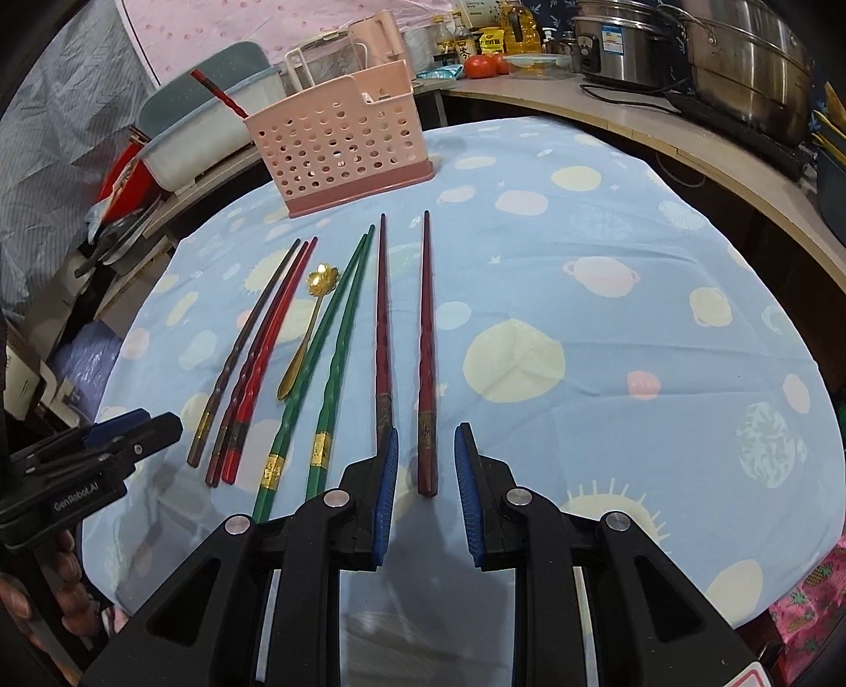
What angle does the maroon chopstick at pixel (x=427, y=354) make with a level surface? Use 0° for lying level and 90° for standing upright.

1°.

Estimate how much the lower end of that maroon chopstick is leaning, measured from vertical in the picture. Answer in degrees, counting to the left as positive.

0

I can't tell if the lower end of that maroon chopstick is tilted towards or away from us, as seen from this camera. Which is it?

Towards.

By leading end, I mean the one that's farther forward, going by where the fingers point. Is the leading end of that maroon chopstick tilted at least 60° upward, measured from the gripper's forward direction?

No.

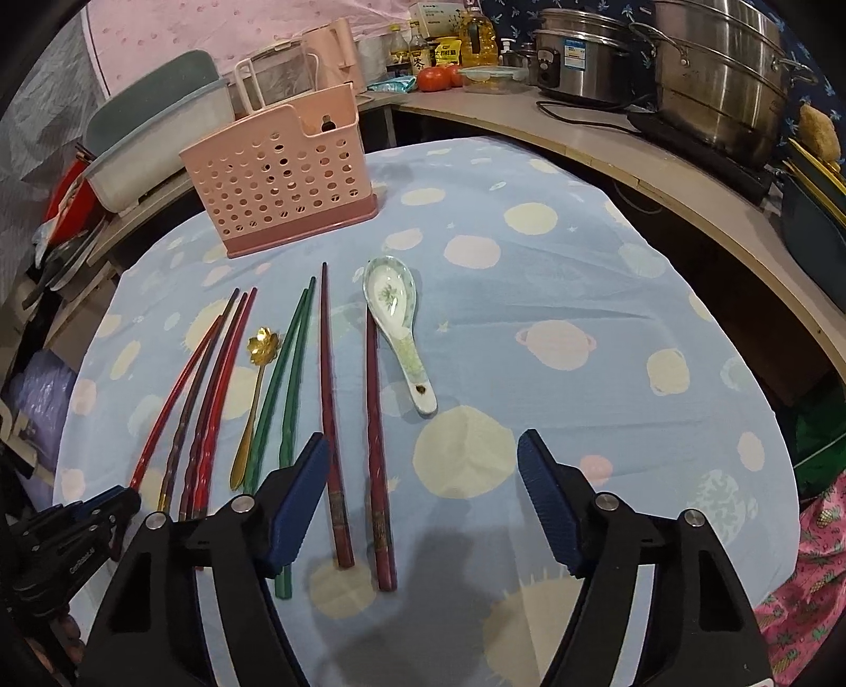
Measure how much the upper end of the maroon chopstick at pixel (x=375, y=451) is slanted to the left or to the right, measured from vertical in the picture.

Left by 4°.

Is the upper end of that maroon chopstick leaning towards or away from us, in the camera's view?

Away.

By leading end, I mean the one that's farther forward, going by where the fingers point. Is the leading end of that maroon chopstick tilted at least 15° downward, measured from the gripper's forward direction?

No.

